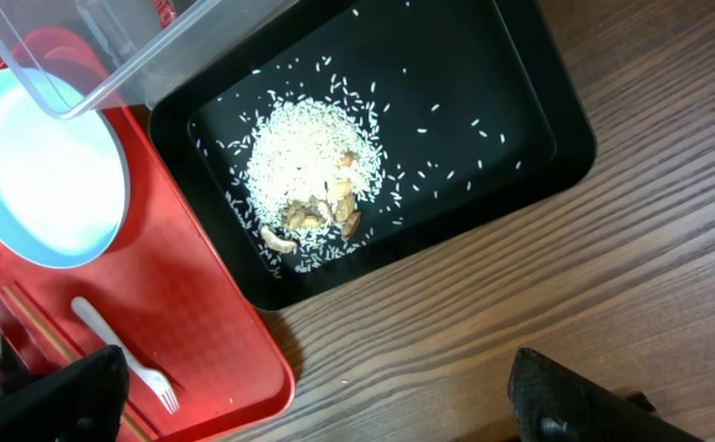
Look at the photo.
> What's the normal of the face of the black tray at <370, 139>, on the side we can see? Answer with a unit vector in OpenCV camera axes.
(-0.13, 0.28, -0.95)
